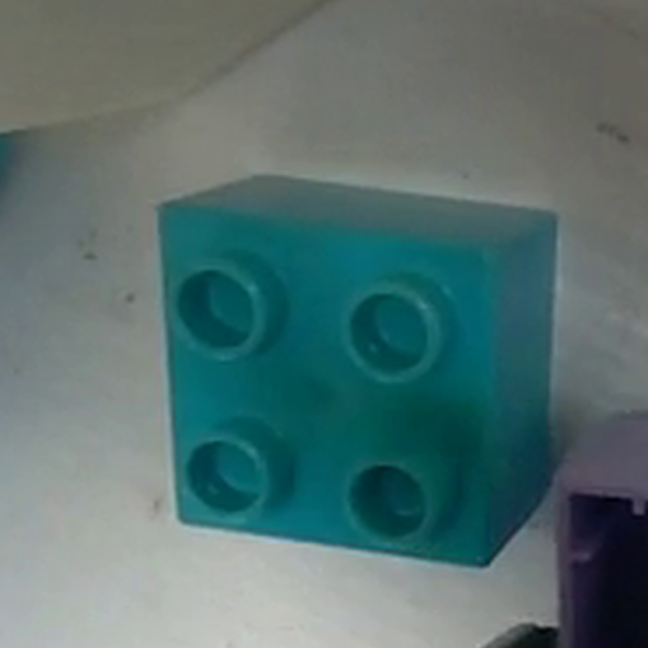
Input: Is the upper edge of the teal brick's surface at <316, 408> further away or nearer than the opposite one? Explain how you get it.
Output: Normal (right, down, forward): x=-0.40, y=0.25, z=-0.88
Result: Nearer.
